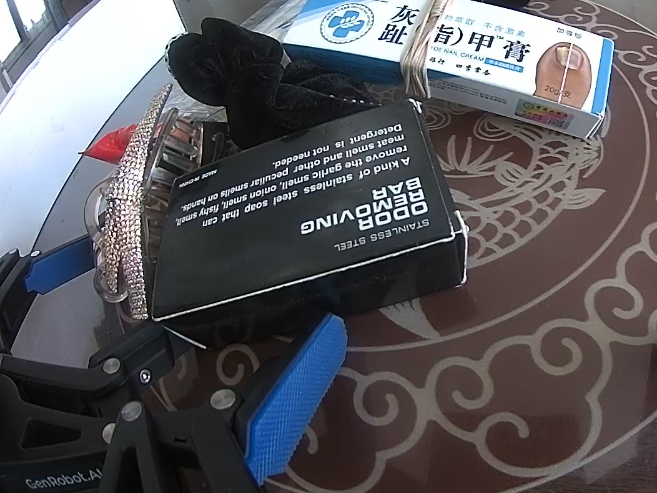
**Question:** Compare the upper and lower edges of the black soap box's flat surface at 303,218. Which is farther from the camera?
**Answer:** Upper.

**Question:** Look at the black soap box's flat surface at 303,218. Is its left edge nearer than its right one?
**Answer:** No.

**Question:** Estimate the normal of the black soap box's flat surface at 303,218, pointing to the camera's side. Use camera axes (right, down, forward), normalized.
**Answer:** [-0.36, -0.47, -0.80]

